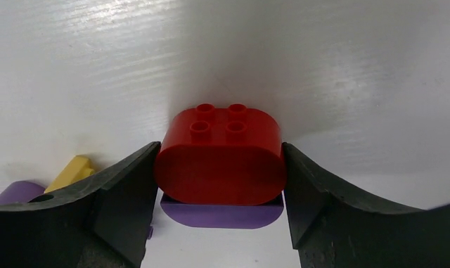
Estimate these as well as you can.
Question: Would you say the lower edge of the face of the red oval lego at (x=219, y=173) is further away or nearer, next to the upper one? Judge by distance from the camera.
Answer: Further away.

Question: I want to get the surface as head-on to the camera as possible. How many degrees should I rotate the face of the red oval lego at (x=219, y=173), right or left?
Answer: Turn it 8 degrees right.

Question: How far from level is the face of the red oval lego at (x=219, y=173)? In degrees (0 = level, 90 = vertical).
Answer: 1 degree.

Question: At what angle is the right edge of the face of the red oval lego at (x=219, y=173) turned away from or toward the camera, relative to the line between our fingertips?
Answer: 4 degrees toward.

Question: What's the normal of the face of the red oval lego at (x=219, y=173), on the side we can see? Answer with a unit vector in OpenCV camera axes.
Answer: x=-0.09, y=0.55, z=-0.83

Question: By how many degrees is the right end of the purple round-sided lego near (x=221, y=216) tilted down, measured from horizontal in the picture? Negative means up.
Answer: 3

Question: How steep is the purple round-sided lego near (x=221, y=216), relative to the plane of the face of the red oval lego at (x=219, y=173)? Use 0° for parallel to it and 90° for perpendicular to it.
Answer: 0 degrees.

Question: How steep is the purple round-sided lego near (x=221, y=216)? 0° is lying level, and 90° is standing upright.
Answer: 0 degrees.

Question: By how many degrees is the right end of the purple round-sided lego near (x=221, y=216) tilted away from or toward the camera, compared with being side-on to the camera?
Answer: 6 degrees toward.

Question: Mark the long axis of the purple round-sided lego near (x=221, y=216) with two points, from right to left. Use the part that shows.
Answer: (x=284, y=219) and (x=159, y=213)

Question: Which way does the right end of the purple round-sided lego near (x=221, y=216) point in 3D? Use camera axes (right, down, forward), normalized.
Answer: x=1.00, y=0.02, z=-0.09

